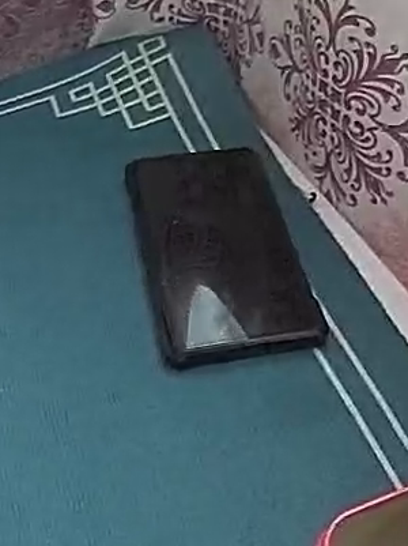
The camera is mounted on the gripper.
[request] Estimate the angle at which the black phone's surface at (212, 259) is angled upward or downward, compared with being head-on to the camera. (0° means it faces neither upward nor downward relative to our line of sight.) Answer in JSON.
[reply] {"direction": "up", "degrees": 49}
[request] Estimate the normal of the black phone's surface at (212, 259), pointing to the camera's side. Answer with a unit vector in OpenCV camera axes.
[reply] (0.01, -0.74, -0.67)
